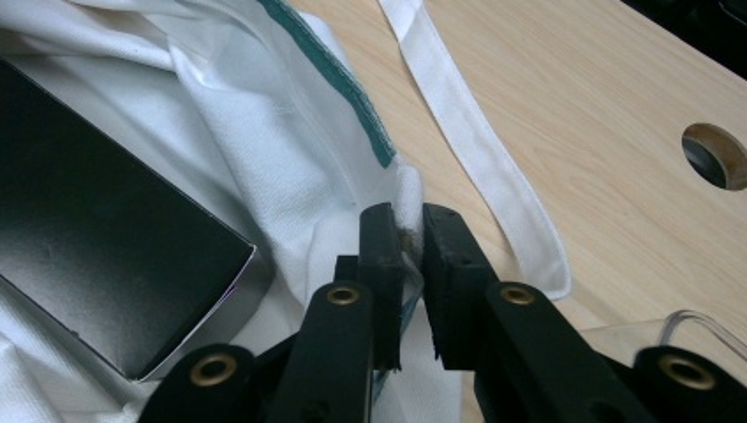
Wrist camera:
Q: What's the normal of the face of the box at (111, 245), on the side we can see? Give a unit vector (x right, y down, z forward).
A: (0.15, -0.34, -0.93)
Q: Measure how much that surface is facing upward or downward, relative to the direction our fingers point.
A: upward by 38°
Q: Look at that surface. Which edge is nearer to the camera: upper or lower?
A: the lower edge
